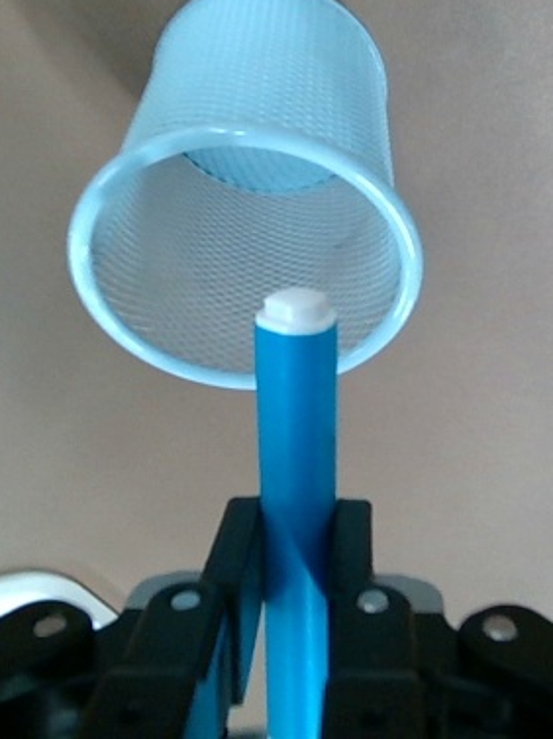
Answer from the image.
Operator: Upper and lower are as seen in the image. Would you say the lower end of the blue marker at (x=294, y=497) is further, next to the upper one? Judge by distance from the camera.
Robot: Yes.
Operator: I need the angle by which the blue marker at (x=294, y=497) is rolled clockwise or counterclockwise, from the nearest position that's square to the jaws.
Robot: CW by 2°.
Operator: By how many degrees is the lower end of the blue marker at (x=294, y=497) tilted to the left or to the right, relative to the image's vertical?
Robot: 0°.
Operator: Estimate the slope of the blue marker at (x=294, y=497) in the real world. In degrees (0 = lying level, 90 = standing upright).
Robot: 26°.
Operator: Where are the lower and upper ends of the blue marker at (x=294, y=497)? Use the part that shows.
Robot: (x=296, y=738) and (x=294, y=289)
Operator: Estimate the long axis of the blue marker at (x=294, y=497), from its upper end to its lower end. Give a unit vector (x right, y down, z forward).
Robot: [0.01, 0.92, 0.40]
